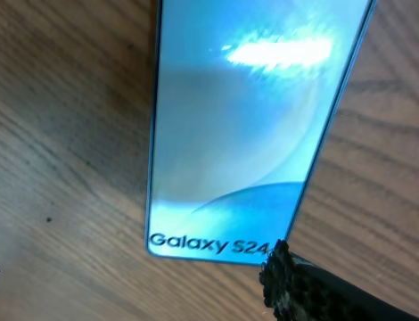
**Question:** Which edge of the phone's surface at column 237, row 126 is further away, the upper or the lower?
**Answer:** the lower edge

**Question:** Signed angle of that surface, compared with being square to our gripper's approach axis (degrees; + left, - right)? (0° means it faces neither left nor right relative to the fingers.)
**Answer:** 7

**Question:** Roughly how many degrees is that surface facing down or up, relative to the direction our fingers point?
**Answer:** down by 3 degrees

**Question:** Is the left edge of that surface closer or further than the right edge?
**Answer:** closer

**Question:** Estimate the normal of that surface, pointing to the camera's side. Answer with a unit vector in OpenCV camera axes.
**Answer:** [0.10, 0.47, -0.87]

